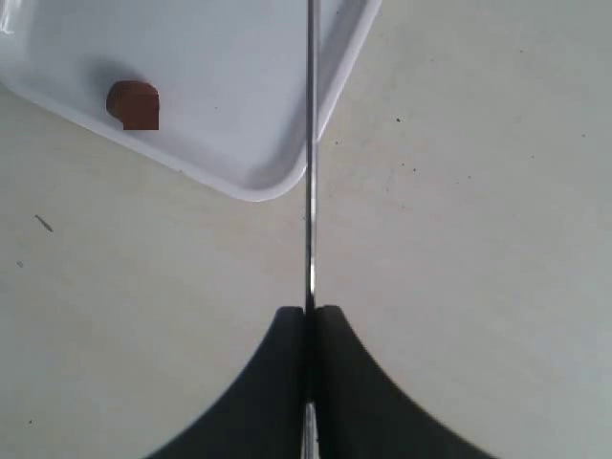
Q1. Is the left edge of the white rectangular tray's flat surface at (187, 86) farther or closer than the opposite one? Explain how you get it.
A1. Normal (right, down, forward): [-0.14, 0.20, -0.97]
Result: Farther.

